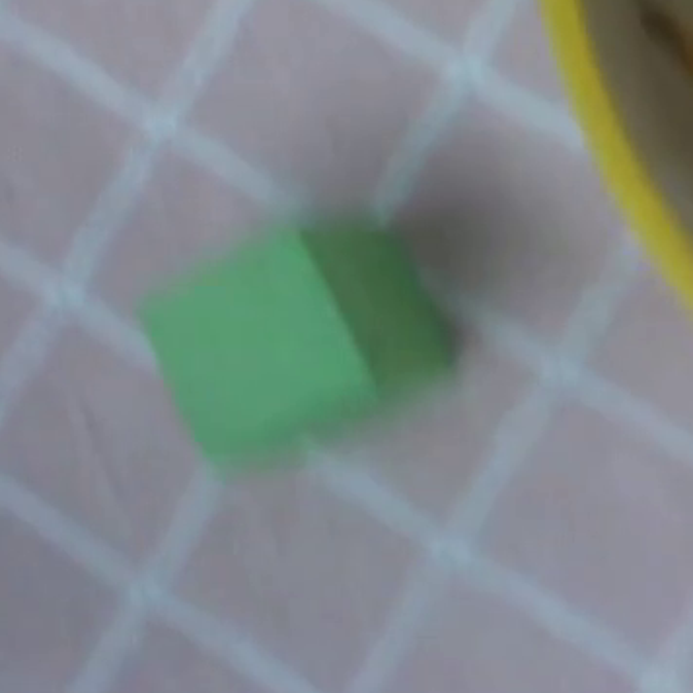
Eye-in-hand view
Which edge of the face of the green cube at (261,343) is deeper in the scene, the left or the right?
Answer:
left
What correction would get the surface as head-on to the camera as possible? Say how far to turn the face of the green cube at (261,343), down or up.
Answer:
turn it up by 6 deg
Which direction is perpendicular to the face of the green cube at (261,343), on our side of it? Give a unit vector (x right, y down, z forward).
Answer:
[-0.46, 0.09, -0.88]
